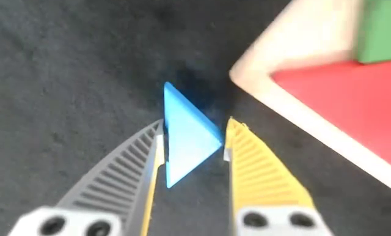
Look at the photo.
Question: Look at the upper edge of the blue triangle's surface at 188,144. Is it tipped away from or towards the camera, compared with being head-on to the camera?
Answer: towards

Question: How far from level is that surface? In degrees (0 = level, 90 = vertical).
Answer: 12 degrees

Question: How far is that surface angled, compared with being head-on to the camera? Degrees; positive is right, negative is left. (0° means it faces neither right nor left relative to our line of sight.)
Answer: -8

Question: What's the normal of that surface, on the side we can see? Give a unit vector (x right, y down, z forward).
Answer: (-0.09, 0.49, -0.87)

